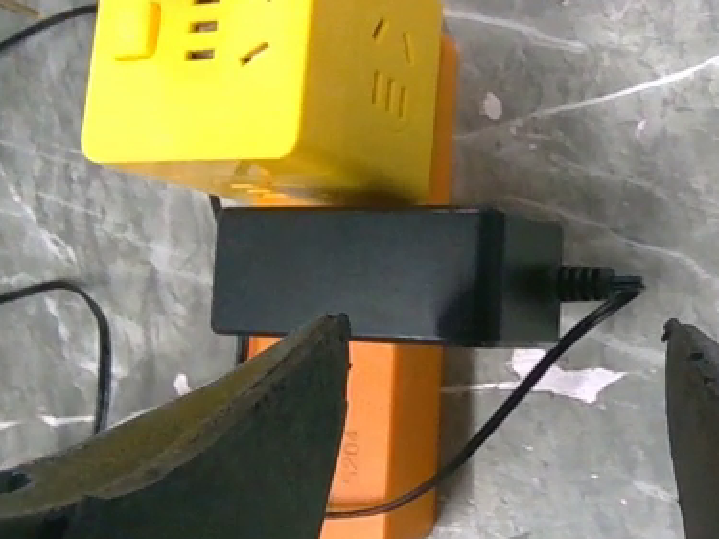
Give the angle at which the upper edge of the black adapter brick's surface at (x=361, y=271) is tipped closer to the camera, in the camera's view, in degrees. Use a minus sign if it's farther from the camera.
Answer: -2
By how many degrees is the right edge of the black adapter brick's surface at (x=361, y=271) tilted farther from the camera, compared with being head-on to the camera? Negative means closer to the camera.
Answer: -29
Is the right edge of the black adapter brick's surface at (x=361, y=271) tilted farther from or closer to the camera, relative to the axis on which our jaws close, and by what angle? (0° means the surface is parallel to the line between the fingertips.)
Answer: 17 degrees closer
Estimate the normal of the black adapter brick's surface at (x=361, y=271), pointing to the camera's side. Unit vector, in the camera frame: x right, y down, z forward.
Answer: (-0.49, -0.03, -0.87)
